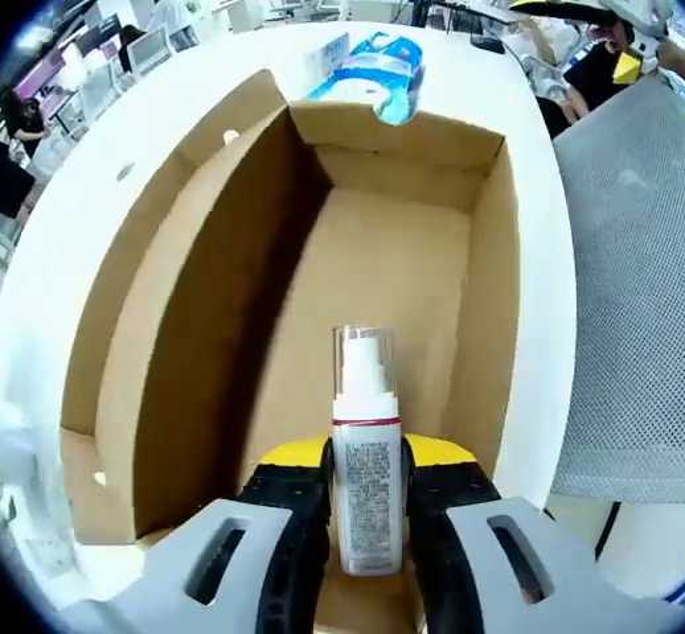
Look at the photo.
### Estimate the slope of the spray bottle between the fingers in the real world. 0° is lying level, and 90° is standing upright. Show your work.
Ends: upper (359, 326); lower (373, 575)
Axis, lower to upper (right, down, forward): [-0.02, -0.95, 0.31]
Up: [-0.06, -0.28, -0.96]
Result: 2 degrees

